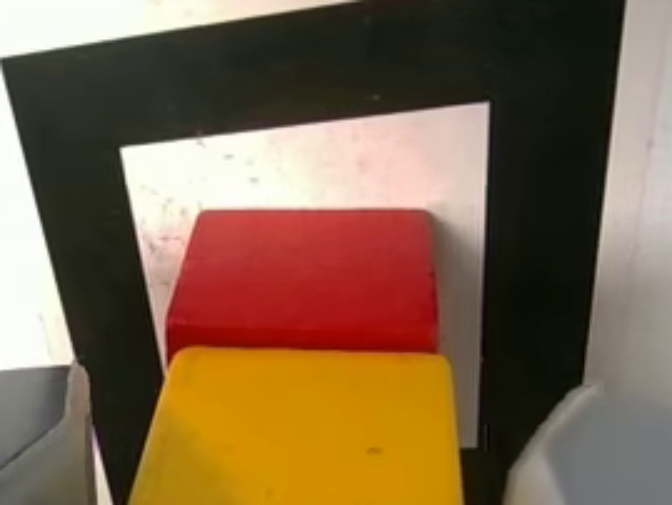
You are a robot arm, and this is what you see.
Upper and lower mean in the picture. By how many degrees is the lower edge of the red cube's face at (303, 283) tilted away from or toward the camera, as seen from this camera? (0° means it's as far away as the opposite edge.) 61 degrees toward
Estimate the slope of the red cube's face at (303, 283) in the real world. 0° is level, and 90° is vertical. 90 degrees
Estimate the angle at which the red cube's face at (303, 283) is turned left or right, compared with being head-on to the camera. 1 degree right
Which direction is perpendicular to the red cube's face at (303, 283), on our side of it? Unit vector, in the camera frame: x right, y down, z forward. x=0.02, y=-0.89, z=-0.46
